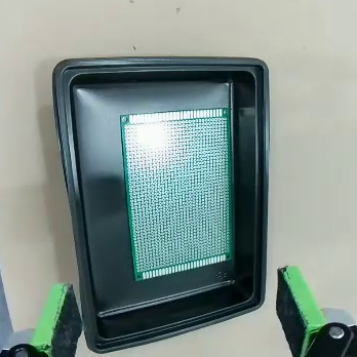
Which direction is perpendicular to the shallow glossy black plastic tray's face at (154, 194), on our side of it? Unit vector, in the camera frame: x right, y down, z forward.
[0.38, 0.19, -0.90]

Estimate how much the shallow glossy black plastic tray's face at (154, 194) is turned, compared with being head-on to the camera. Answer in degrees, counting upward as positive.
-14

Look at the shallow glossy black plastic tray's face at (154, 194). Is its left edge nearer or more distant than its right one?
nearer

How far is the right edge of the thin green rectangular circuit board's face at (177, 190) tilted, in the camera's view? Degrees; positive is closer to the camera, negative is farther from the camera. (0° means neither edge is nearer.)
-23

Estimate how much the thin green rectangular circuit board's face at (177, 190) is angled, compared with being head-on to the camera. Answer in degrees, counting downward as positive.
14

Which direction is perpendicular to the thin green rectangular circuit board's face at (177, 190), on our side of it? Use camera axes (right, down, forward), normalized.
[0.38, 0.19, -0.91]

